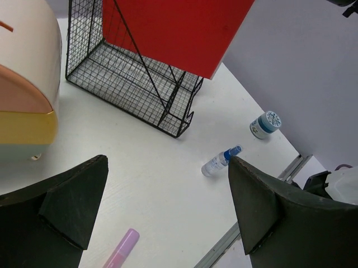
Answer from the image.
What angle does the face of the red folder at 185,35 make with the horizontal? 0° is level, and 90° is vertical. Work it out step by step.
Normal (right, down, forward): x=-0.20, y=0.75, z=-0.63
Up: x=0.43, y=-0.49, z=-0.76
Result: 89 degrees

